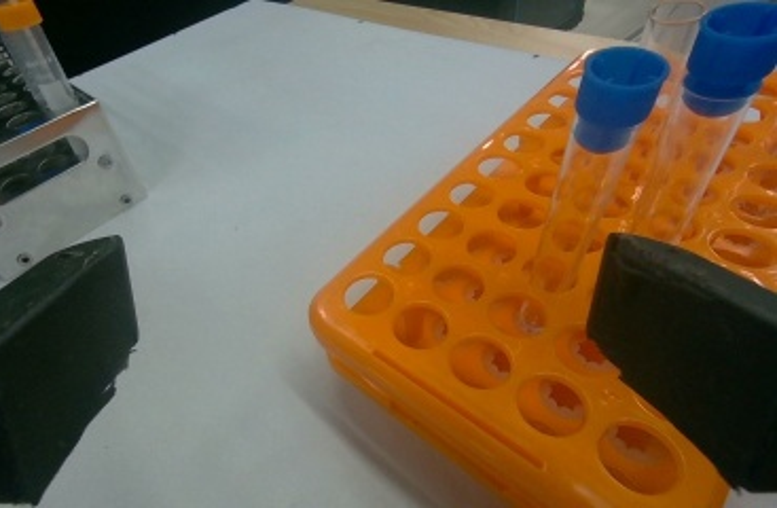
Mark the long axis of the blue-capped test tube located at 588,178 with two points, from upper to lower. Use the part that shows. 634,47 and 548,291
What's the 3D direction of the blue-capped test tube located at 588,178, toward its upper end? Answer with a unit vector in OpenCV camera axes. x=-0.09, y=-0.57, z=-0.81
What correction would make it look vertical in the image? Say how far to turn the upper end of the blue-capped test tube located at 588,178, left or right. Turn it left by 19°
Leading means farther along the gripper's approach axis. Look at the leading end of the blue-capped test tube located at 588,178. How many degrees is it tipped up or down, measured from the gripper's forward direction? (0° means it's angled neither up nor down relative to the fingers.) Down by 54°
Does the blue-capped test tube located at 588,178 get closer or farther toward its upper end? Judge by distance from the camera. Closer
